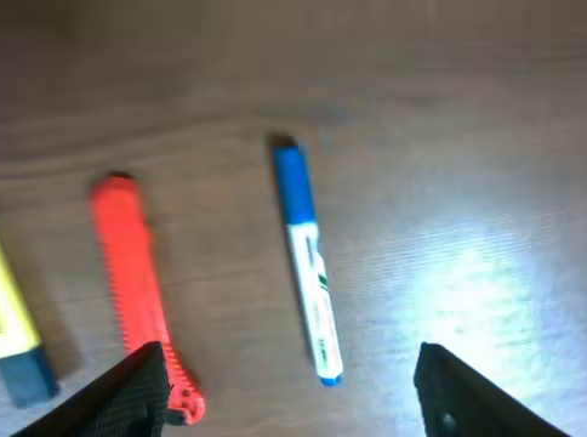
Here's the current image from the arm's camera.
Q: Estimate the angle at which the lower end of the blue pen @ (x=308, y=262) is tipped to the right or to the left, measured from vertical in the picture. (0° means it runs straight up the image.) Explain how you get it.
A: Ends: lower (x=332, y=385); upper (x=285, y=146)
Result: right by 11 degrees
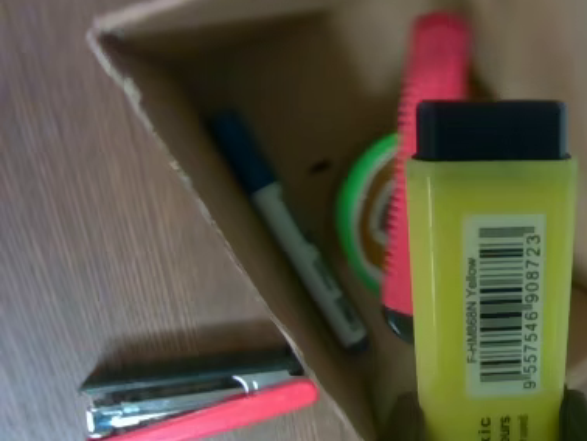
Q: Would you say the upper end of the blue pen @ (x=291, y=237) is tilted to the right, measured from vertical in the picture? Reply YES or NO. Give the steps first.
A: Ends: upper (x=215, y=114); lower (x=362, y=350)
Result: NO
